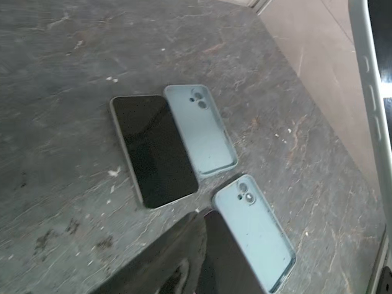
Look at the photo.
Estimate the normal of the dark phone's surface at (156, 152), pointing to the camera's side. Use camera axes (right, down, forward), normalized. [0.44, -0.47, -0.77]
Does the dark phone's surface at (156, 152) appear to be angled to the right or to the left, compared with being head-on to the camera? Right.
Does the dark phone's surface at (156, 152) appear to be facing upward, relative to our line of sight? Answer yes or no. Yes.
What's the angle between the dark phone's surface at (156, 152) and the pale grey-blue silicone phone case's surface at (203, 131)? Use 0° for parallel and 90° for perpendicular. 2 deg.
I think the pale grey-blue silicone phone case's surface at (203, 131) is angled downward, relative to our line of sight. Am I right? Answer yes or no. No.
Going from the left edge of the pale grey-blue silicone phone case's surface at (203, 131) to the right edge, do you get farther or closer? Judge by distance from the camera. Farther.
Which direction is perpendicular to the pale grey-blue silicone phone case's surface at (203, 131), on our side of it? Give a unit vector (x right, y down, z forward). [0.47, -0.47, -0.75]
